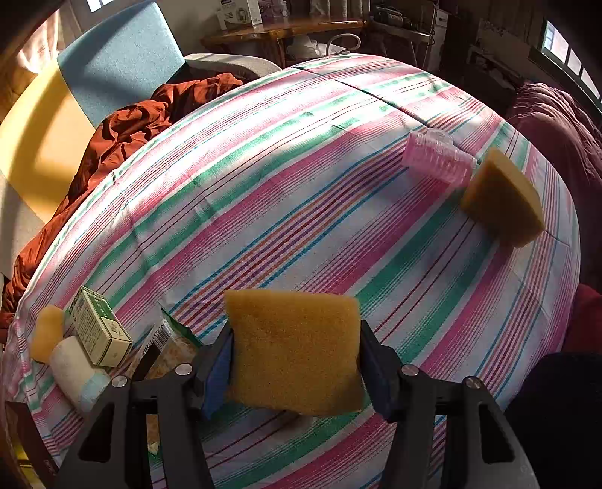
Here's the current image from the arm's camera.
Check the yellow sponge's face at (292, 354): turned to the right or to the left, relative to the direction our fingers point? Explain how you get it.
Normal (right, down, forward): [-0.11, -0.47, -0.87]
Fingers: [-0.02, -0.18, 0.98]
Result: Left
